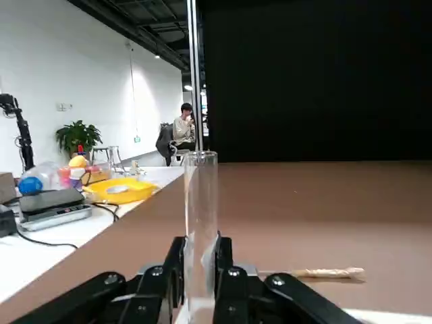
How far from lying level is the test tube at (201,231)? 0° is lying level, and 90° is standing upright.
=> 84°.
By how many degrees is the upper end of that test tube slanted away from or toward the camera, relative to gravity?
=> Away by 4°.
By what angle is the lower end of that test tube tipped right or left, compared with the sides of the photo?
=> Left by 2°.
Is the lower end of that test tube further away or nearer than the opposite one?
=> Further away.
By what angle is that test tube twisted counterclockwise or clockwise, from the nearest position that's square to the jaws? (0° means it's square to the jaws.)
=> Clockwise by 2°.
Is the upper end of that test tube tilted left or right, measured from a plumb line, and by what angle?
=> Right by 5°.
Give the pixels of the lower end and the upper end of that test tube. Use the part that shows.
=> (198,323) and (203,151)
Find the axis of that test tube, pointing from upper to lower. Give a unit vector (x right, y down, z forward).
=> (-0.03, 1.00, 0.09)
